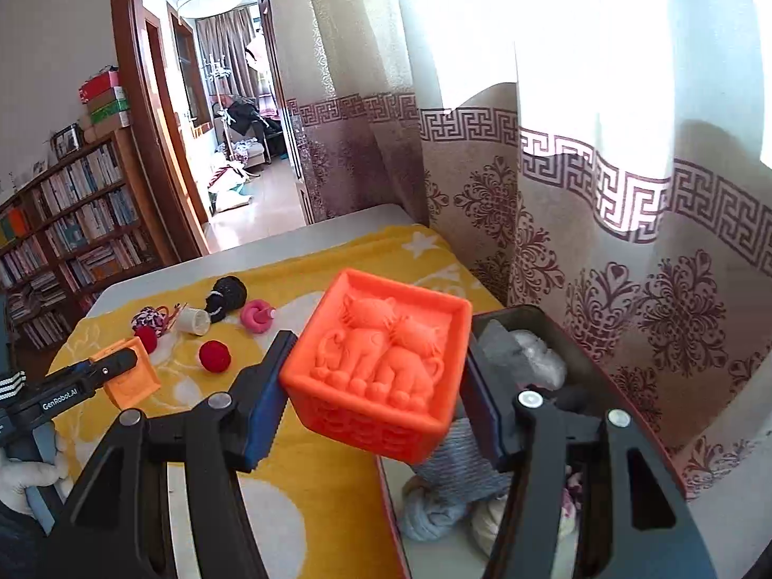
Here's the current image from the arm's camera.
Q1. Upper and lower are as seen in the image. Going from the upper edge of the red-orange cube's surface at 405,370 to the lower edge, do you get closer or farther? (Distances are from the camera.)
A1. closer

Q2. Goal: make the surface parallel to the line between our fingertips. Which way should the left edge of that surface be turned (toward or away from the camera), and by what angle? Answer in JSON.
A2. {"turn": "toward", "degrees": 1}

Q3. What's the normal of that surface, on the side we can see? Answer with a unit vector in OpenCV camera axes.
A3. x=0.01, y=-0.70, z=-0.72

